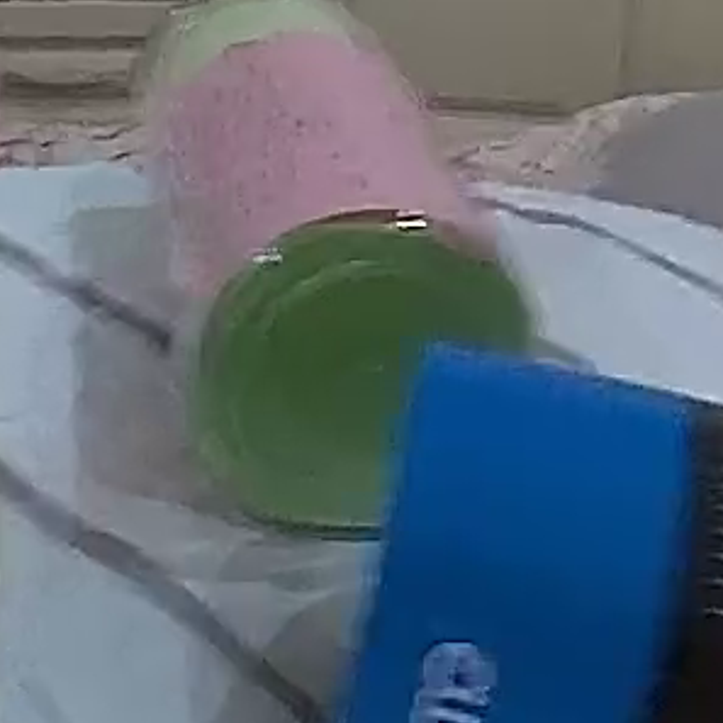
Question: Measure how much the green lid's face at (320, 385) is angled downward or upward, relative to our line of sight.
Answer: 26 degrees downward

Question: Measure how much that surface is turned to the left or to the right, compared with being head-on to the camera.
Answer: 4 degrees to the right

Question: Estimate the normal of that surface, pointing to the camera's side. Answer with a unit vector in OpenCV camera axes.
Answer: [0.09, 0.42, -0.90]

